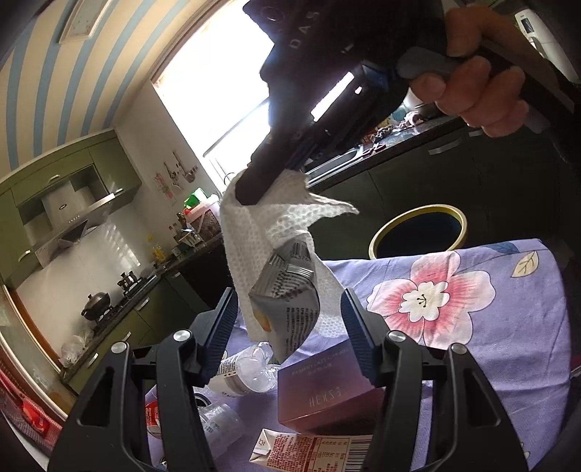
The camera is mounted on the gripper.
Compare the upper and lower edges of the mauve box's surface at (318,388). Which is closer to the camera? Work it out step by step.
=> Normal (right, down, forward): [-0.53, -0.79, -0.31]
Result: Lower
